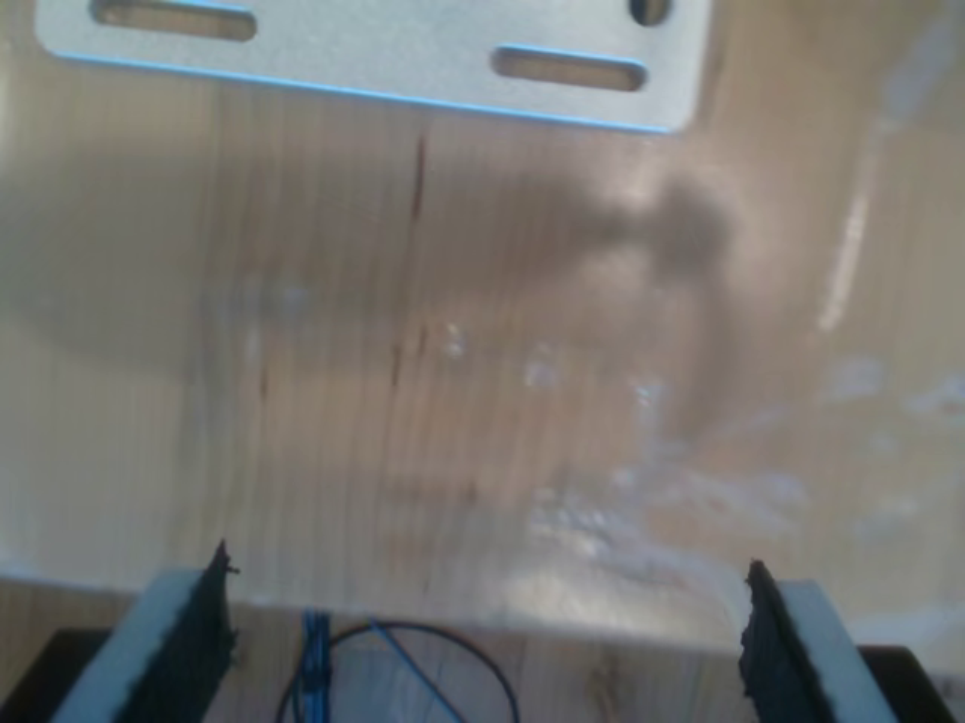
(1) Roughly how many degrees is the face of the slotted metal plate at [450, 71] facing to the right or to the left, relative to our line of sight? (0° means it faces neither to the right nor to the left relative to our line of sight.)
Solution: 0 degrees
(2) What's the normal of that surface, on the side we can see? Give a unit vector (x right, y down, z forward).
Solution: x=0.03, y=0.16, z=-0.99
